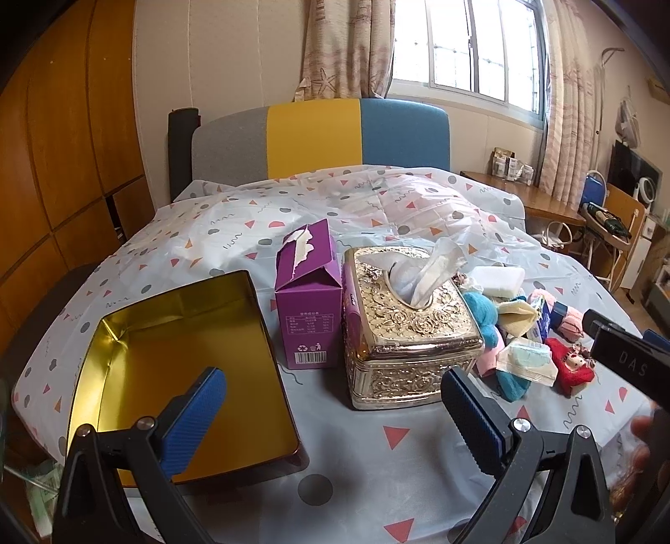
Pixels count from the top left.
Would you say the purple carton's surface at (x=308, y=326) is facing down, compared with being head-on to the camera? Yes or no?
Yes
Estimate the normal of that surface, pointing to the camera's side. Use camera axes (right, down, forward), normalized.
[0.12, 0.54, -0.83]
